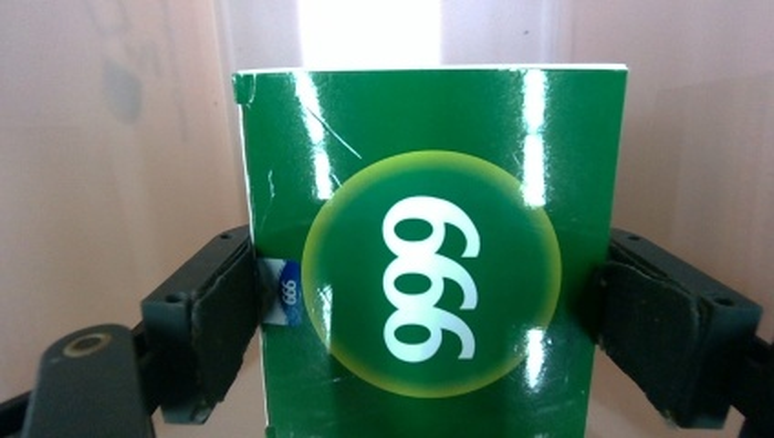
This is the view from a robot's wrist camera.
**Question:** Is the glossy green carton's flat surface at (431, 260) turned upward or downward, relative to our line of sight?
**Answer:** downward

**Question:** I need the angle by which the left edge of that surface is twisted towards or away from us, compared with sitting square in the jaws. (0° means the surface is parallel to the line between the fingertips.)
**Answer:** away from us by 4 degrees

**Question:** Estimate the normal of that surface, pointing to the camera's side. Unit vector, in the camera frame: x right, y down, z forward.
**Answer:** [-0.05, 0.20, -0.98]

